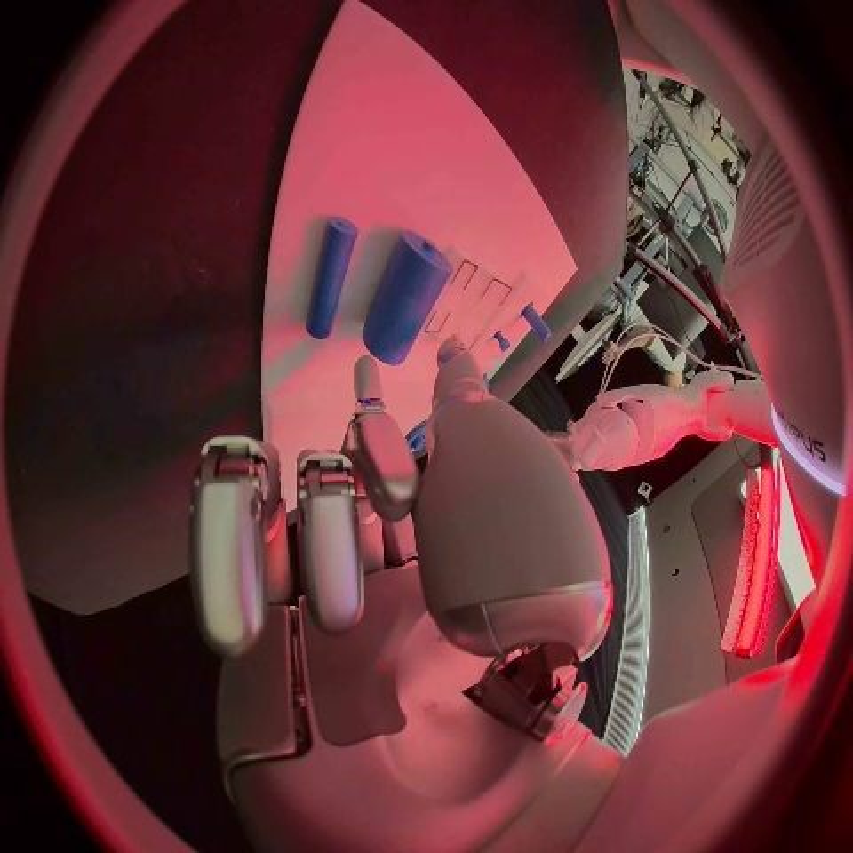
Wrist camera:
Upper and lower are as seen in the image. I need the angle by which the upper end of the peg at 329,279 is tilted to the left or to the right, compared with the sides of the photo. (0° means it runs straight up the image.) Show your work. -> Ends: upper 345,220; lower 316,338
Result: 14° right
